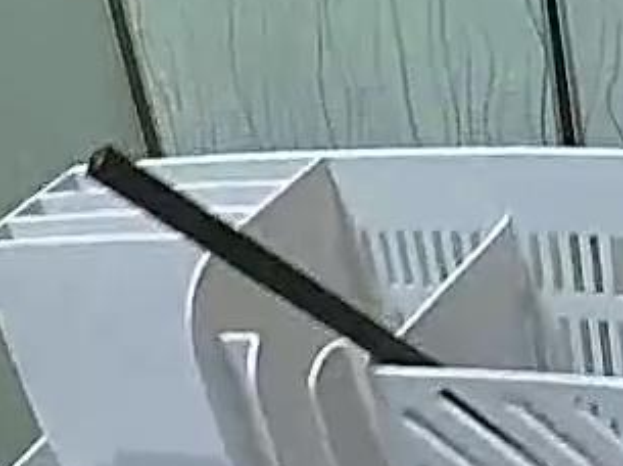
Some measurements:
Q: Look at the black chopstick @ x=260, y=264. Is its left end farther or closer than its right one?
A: closer
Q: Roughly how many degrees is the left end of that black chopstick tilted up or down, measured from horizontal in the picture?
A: up by 33 degrees
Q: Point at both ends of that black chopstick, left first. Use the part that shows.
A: x=91, y=155 and x=431, y=375
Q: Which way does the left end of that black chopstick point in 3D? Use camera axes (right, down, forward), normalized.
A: (-0.72, -0.51, -0.47)
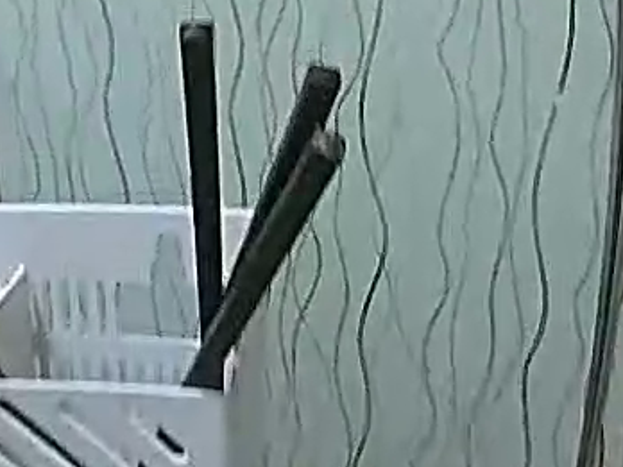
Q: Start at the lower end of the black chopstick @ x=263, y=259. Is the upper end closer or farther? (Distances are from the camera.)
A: closer
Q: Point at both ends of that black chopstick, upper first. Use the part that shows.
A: x=334, y=128 and x=191, y=390
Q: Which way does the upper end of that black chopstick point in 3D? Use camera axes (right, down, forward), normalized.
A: (0.36, -0.61, -0.70)
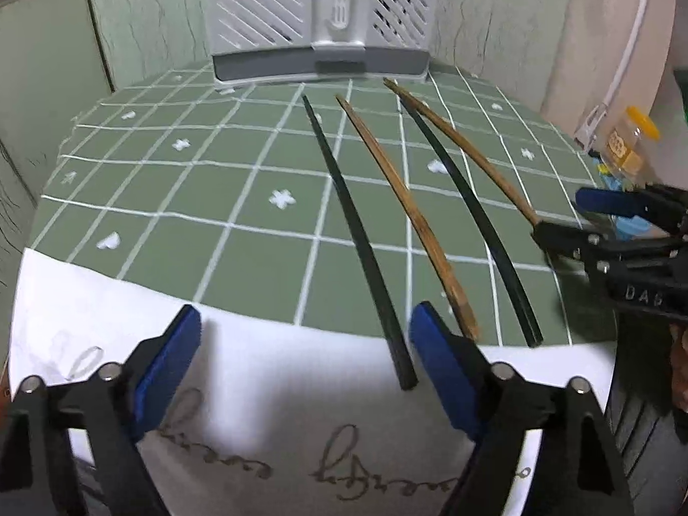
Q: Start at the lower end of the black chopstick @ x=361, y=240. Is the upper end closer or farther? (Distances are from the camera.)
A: farther
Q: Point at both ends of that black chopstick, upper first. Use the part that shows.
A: x=302, y=95 and x=410, y=389
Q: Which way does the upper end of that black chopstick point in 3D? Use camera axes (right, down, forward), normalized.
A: (-0.25, -0.80, 0.54)
